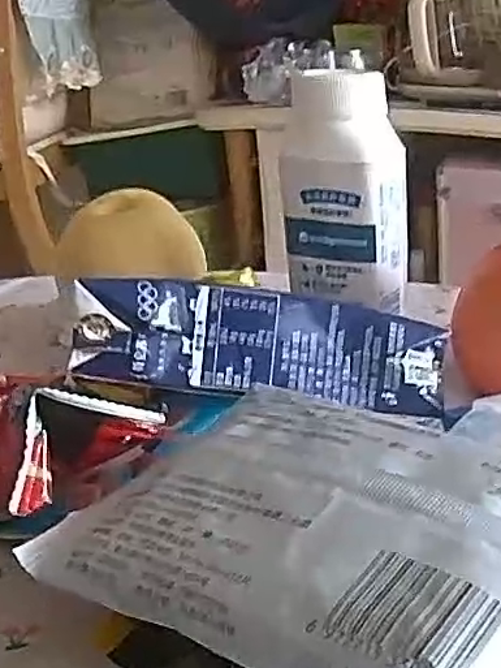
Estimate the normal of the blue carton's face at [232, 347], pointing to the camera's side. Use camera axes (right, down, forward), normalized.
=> x=0.22, y=-0.07, z=-0.97
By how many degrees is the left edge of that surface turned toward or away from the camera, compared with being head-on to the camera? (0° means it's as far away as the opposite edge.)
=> toward by 11 degrees
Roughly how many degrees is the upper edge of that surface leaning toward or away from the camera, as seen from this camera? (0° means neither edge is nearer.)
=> away by 3 degrees
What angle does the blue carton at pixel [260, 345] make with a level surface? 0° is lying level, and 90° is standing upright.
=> 15 degrees
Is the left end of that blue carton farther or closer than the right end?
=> closer
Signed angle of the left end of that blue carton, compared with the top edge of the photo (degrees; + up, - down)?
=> 6
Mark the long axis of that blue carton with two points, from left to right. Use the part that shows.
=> [71, 331] and [449, 373]
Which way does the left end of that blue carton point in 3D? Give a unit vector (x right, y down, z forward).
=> x=-0.97, y=-0.10, z=-0.20
